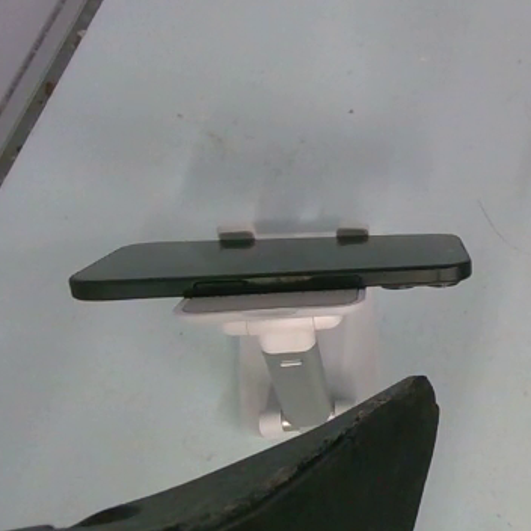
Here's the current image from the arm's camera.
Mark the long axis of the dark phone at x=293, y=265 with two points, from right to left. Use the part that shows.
x=469, y=258 and x=68, y=274
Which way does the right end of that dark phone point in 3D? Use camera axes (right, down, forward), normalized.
(0.98, -0.06, -0.17)
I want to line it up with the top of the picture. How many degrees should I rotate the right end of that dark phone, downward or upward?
Turn it downward by 2 degrees.
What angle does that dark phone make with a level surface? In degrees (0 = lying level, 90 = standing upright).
0 degrees.
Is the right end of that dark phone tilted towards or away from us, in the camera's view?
Towards us.
